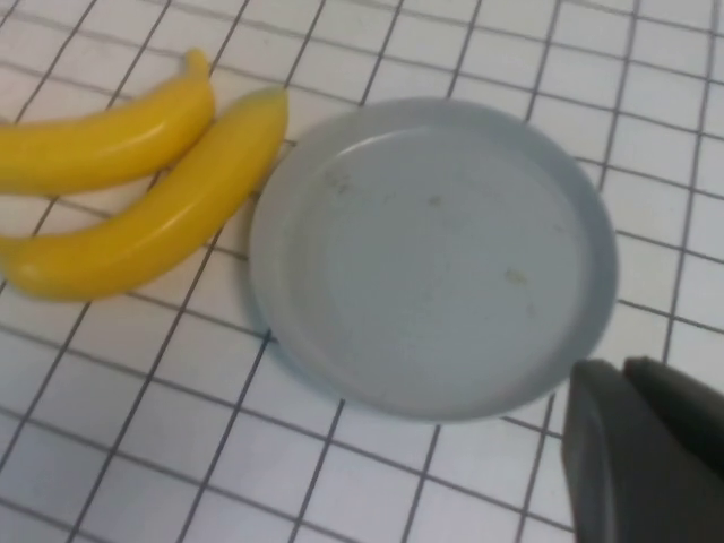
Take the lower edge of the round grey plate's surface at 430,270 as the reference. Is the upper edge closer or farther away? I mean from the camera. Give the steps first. Normal (right, down, forward): [-0.01, -0.39, -0.92]
Result: Farther away
